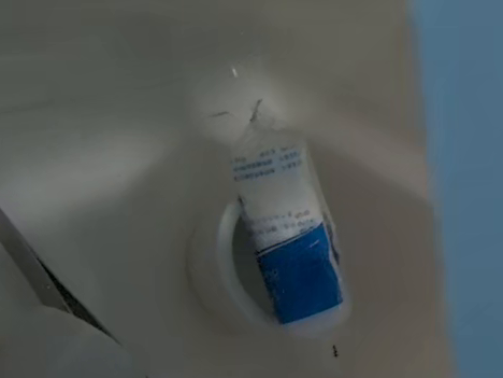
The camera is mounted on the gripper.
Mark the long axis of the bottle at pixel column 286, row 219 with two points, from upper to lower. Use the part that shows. column 253, row 104 and column 318, row 333
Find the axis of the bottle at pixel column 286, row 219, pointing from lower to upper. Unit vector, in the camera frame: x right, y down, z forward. [-0.27, -0.96, -0.04]
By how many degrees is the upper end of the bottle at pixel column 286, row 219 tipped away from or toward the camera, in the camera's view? toward by 5°
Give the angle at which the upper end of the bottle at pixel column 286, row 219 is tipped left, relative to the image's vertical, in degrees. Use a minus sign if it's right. 16
